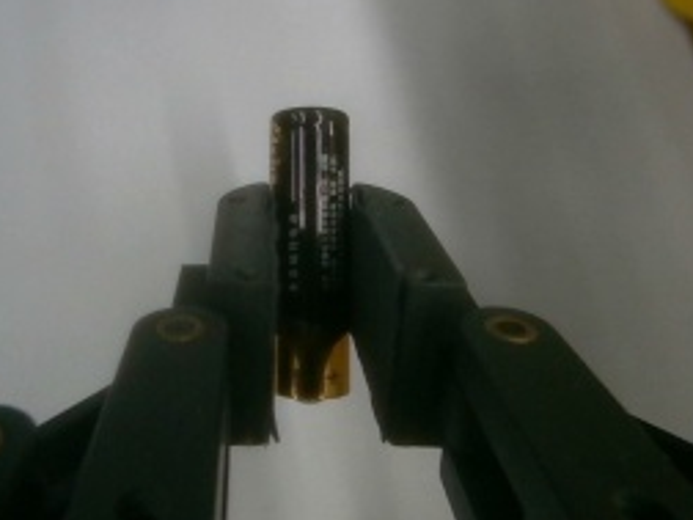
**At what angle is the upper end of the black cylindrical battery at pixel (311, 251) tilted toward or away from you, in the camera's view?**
toward me by 12°

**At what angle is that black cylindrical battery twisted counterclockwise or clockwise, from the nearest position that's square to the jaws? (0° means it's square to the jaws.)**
counterclockwise by 2°

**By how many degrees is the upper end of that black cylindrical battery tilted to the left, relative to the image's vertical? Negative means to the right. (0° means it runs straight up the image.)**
1

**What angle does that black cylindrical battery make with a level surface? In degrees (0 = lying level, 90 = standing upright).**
17°

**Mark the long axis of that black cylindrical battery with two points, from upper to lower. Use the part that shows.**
(308, 108) and (314, 400)

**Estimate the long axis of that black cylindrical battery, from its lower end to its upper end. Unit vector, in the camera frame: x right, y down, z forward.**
x=-0.01, y=-0.98, z=-0.21

